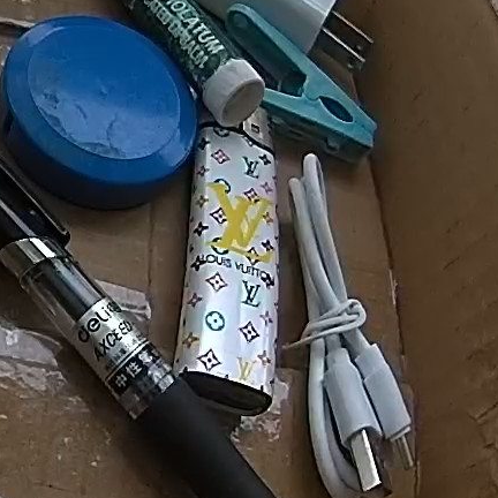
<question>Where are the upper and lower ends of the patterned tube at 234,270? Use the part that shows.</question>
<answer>230,124 and 223,415</answer>
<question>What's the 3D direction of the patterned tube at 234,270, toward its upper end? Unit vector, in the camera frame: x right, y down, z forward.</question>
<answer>[-0.02, -0.78, 0.62]</answer>
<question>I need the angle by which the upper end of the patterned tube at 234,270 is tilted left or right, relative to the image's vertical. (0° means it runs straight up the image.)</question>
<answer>1° right</answer>
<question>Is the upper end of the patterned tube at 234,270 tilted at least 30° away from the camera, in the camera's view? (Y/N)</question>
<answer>Y</answer>
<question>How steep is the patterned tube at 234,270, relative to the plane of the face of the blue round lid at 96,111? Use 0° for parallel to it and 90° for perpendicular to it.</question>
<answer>7°</answer>
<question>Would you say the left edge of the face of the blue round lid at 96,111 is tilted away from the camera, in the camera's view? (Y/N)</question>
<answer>N</answer>
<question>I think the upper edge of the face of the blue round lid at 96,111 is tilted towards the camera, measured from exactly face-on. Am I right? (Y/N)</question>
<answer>N</answer>
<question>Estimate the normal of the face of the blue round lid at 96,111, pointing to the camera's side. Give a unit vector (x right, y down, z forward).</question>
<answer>[0.47, -0.45, -0.76]</answer>
